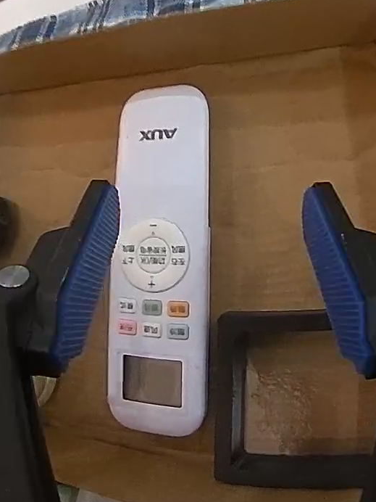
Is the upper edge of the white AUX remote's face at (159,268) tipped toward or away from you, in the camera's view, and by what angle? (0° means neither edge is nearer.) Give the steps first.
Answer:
Normal (right, down, forward): (-0.35, -0.08, -0.93)
Result: 3° away.
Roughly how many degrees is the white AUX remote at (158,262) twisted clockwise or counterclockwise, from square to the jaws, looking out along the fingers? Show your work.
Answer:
Ends: upper (167,84); lower (155,435)
Axis, lower to upper (right, down, forward): (0.03, -1.00, 0.08)
Fingers: (0.03, -0.60, 0.80)
Result: 1° CW.
